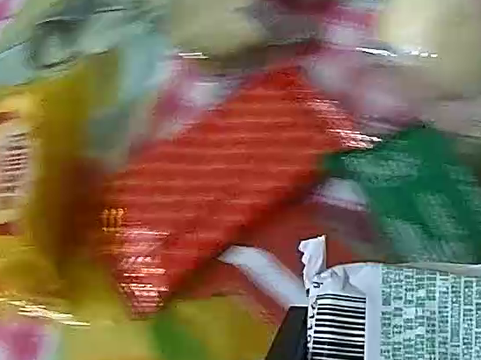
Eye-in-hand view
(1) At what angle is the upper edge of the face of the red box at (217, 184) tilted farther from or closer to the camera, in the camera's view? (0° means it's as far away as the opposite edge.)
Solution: 24° farther.
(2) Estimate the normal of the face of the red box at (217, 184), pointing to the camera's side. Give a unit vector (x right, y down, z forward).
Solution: [-0.12, -0.41, -0.90]
